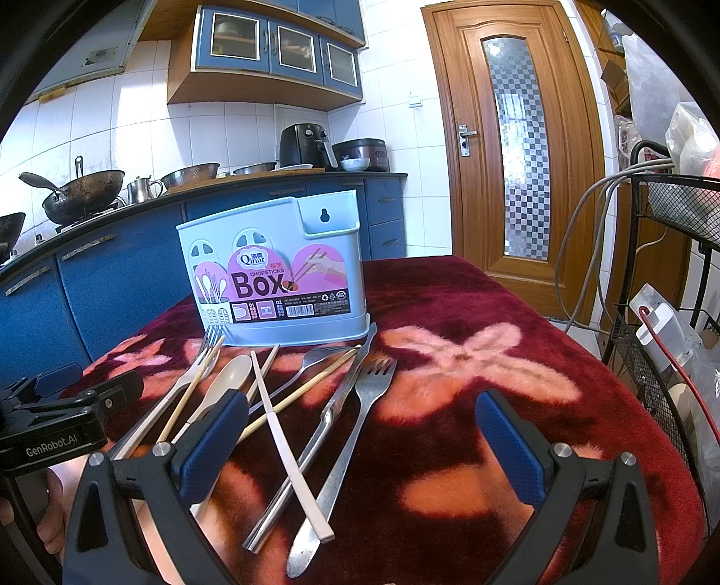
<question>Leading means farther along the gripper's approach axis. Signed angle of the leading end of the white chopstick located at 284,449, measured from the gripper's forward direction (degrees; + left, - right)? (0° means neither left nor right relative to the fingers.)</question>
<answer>28</answer>
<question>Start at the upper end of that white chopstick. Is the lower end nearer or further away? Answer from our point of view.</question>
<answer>nearer</answer>
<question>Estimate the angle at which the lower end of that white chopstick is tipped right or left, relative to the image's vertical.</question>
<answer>right by 22°</answer>
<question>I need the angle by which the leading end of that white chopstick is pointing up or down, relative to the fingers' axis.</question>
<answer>up by 6°</answer>
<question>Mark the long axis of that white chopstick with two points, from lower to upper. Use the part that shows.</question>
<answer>327,541 and 251,351</answer>
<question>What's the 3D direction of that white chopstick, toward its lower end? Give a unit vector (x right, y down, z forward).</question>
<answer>x=0.46, y=0.25, z=-0.85</answer>
